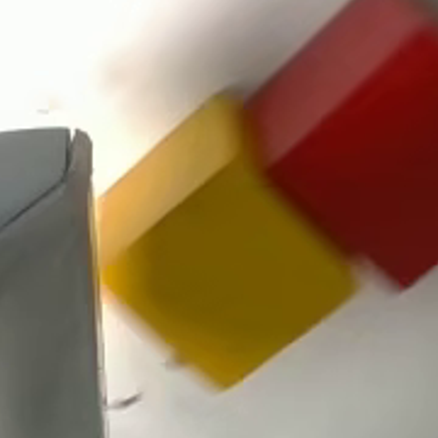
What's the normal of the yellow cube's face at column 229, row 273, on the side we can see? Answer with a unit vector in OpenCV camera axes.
[0.05, 0.44, -0.90]
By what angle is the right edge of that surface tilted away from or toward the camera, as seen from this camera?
4 degrees away from the camera
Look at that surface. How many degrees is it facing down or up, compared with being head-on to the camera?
29 degrees down
